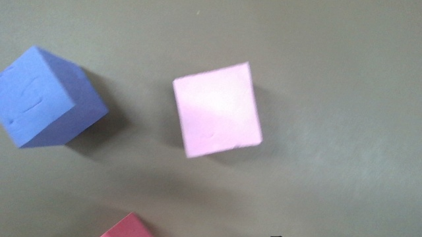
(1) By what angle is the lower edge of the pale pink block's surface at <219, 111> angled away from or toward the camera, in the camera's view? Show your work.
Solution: Normal (right, down, forward): (-0.08, -0.07, -0.99)
Result: 6 deg toward
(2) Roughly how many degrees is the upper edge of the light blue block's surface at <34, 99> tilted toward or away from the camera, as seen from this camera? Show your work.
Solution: Normal (right, down, forward): (-0.06, -0.05, -1.00)
Result: 6 deg away
